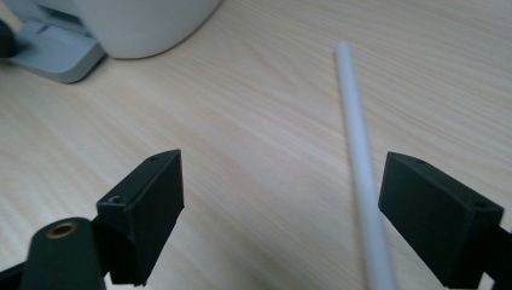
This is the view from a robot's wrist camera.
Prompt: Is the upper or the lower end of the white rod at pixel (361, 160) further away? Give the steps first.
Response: Ends: upper (341, 42); lower (383, 289)
Axis, lower to upper (right, down, forward): (0.04, -0.87, 0.49)
Result: upper

